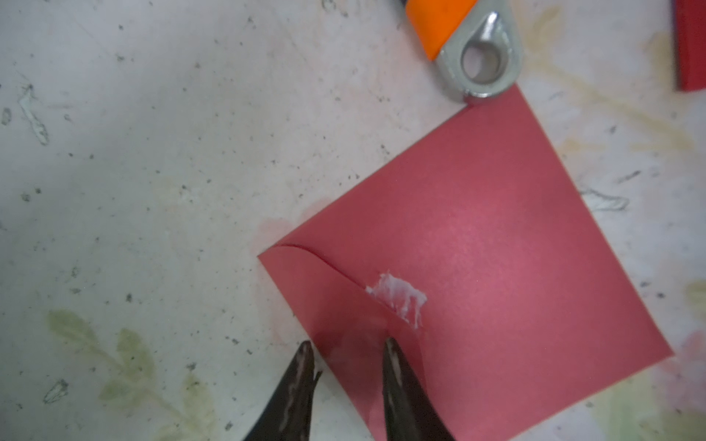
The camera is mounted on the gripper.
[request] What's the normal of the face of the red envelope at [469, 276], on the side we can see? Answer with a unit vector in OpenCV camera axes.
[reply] (-0.06, 0.12, -0.99)
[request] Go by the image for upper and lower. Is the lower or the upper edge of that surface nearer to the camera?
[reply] upper
